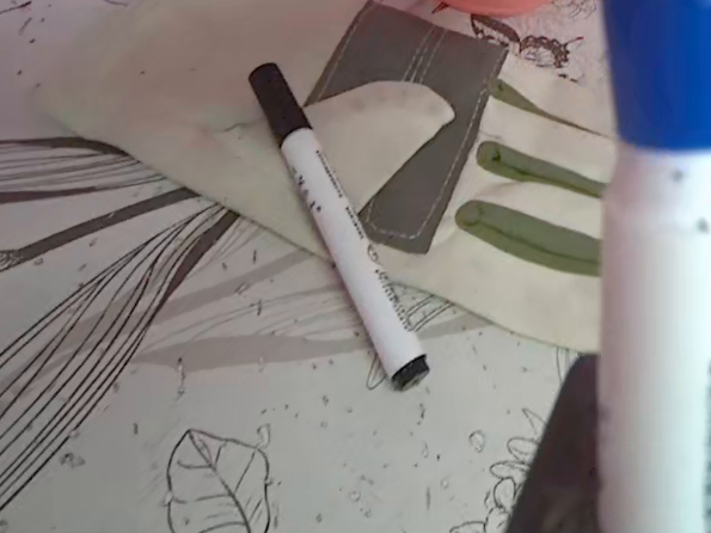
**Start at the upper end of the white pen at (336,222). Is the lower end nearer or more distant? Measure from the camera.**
Nearer.

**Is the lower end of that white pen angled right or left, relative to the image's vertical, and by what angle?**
25 degrees right.

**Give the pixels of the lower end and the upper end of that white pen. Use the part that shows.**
(412,384) and (262,65)

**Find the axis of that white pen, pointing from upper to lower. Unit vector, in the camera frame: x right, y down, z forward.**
(0.45, 0.83, -0.32)

